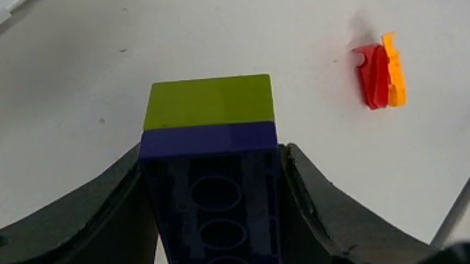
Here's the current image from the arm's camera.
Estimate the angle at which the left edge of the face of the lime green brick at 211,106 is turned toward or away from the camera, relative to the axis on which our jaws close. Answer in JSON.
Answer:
{"direction": "away", "degrees": 4}
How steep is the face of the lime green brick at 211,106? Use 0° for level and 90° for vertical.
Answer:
62 deg.
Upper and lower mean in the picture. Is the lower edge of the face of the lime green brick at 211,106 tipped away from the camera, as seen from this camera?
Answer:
No.
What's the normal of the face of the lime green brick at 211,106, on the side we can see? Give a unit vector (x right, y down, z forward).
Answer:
(-0.06, -0.75, -0.66)
